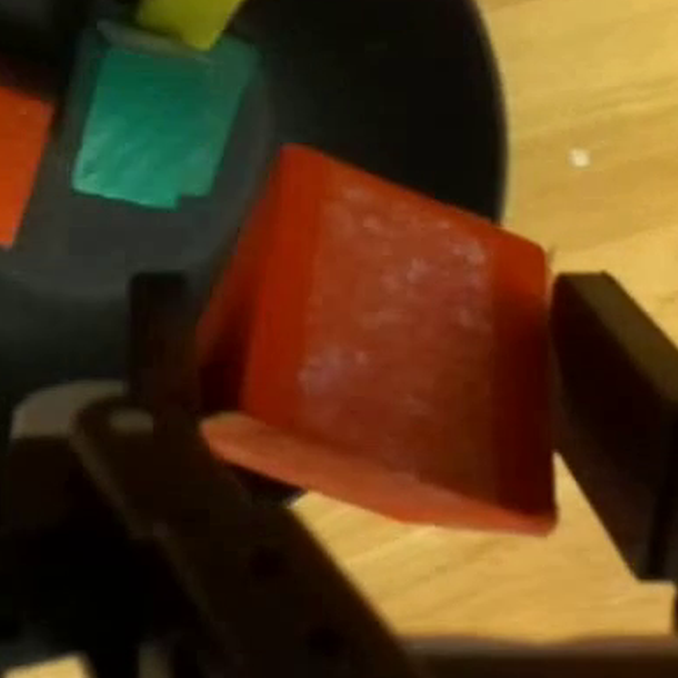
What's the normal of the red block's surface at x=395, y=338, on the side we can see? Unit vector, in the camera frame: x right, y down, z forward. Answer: (0.39, -0.44, -0.81)
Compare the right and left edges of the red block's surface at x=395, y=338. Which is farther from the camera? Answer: the right edge
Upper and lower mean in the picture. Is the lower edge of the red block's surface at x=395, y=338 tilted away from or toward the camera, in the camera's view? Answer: toward the camera
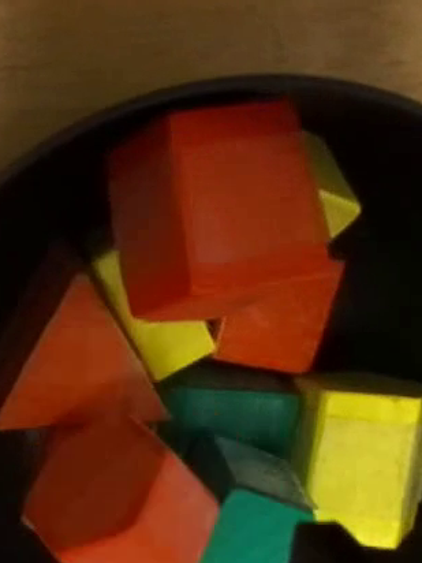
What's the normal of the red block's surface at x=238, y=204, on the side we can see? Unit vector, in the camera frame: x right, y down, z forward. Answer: (0.33, -0.33, -0.89)
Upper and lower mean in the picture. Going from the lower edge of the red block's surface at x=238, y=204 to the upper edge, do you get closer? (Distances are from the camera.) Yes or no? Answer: no
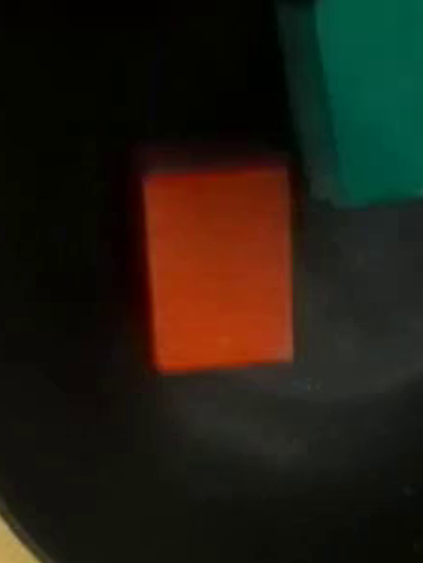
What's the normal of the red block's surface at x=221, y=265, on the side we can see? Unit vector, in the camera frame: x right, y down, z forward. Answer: (0.16, 0.23, -0.96)
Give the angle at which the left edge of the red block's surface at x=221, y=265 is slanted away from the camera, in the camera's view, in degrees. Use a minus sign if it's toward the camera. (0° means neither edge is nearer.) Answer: -10
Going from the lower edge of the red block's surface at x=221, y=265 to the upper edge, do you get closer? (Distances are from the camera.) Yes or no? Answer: yes
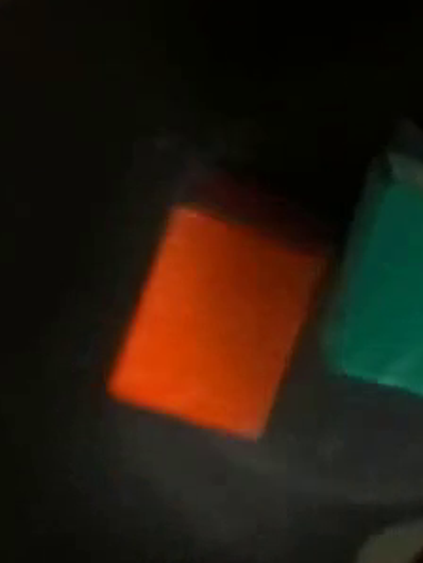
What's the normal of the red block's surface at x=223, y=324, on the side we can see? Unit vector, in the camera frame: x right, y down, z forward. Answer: (-0.06, 0.26, -0.96)
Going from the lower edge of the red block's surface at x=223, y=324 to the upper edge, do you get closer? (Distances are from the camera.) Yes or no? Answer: yes
